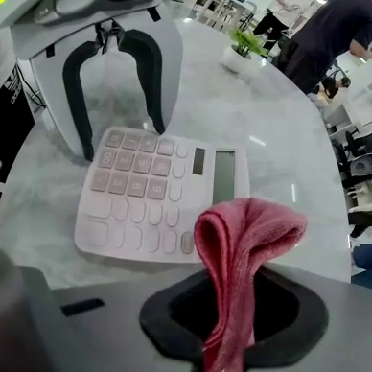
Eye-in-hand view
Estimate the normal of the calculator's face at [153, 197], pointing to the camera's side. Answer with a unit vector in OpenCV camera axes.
[0.08, -0.31, -0.95]
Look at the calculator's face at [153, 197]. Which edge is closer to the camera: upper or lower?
the lower edge
